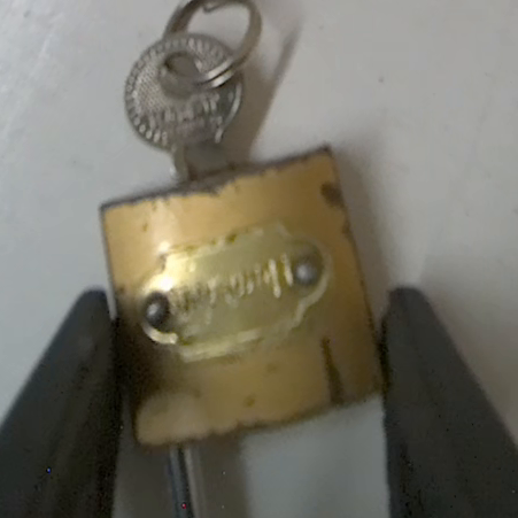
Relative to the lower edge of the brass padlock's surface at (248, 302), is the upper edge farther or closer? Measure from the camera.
Closer

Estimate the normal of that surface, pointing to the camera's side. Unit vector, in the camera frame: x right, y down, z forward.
(-0.03, 0.19, -0.98)

